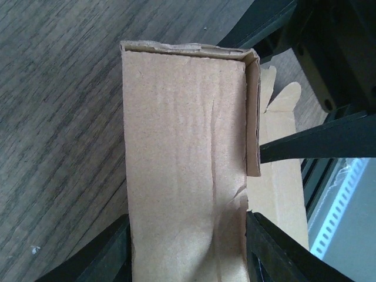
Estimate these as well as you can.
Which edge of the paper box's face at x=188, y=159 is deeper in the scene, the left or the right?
Right
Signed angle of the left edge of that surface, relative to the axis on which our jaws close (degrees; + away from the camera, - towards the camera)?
-19
